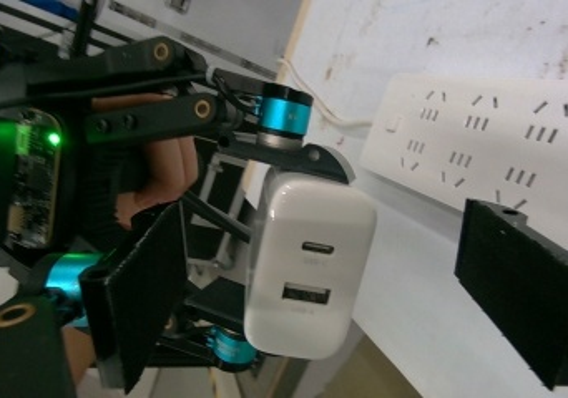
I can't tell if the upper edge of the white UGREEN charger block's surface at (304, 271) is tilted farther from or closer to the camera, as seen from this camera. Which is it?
closer to the camera

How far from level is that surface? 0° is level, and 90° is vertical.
64 deg

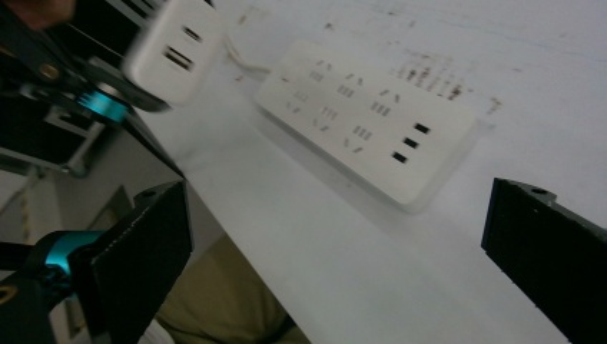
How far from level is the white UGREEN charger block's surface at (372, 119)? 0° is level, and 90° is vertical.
0 deg

